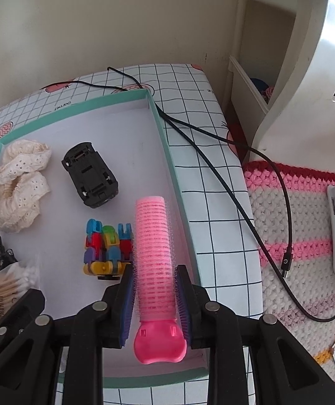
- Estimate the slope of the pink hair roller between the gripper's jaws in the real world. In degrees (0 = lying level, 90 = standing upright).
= 2°.
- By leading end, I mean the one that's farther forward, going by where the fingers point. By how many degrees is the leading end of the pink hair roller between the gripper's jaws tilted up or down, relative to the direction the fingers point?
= 53° up.
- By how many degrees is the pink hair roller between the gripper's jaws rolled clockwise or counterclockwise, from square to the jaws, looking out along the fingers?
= 5° counterclockwise.
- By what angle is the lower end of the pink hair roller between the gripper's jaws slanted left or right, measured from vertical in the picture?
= 4° right.
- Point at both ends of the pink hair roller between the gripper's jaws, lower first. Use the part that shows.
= [161, 363] and [149, 196]
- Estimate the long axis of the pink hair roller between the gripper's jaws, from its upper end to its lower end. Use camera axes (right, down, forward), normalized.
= [0.10, 0.89, -0.44]
